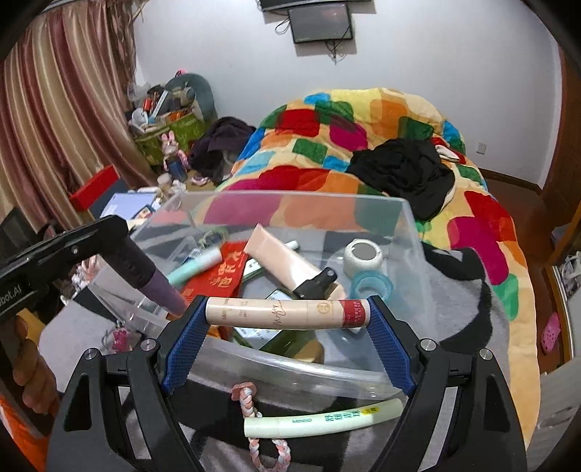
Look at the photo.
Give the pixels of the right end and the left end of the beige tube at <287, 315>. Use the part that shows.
<370, 312> and <205, 311>
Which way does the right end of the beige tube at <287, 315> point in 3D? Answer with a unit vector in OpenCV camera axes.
x=1.00, y=0.01, z=0.03
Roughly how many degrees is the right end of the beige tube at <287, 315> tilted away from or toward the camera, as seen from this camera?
1° away from the camera.
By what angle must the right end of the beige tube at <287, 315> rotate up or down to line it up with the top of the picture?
0°.
